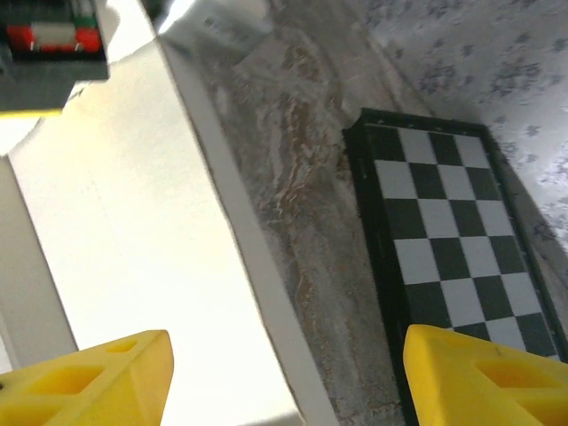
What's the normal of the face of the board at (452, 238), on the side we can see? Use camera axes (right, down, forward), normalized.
(0.35, -0.35, -0.87)
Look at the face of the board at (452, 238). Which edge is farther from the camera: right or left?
the right edge
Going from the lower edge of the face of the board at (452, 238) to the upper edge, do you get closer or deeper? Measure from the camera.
deeper
